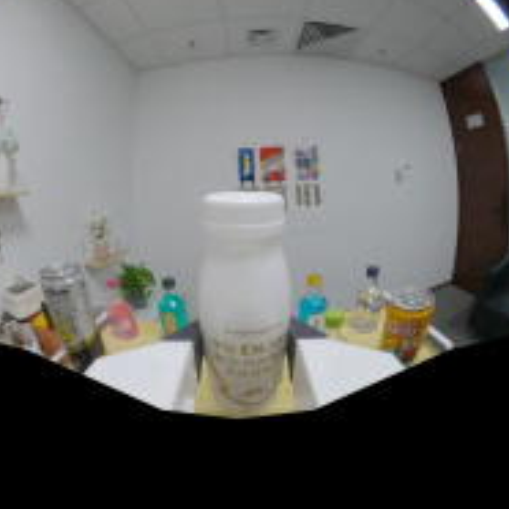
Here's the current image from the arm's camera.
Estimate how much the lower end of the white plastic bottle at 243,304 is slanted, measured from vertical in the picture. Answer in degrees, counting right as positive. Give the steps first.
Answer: Ends: lower 241,412; upper 244,192
Result: -1
